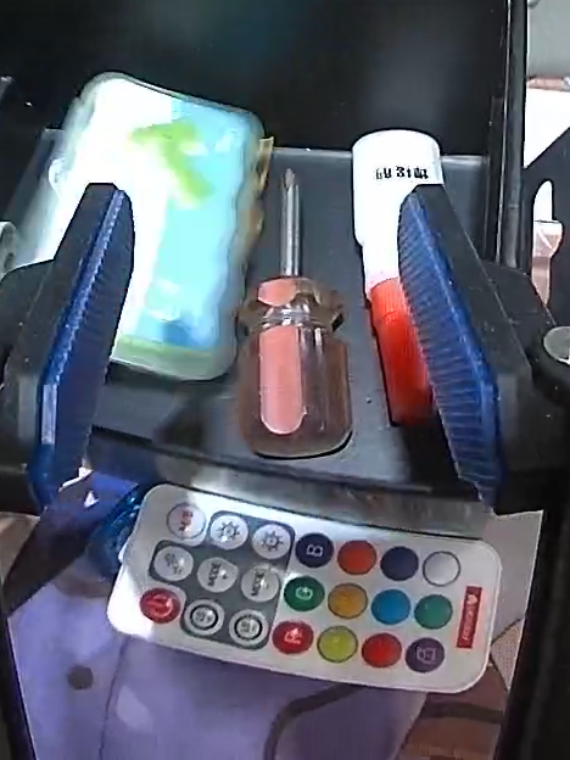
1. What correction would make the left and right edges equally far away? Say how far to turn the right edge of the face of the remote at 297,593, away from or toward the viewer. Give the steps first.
Normal (right, down, forward): [0.06, -0.35, -0.94]
Result: turn it toward the viewer by 4 degrees
